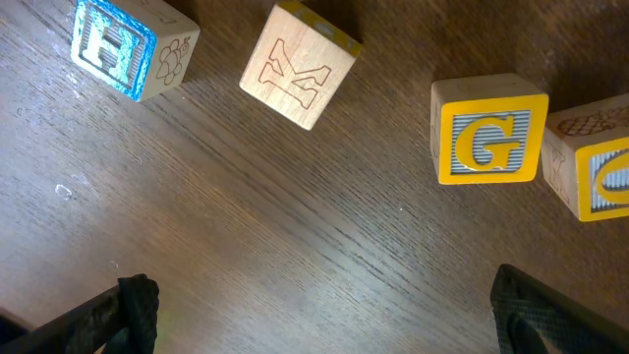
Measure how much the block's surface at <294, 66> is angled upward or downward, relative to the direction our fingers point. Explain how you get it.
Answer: Normal (right, down, forward): (-0.20, 0.46, -0.86)
Fingers: (0.01, -0.44, 0.90)
Result: down by 2°
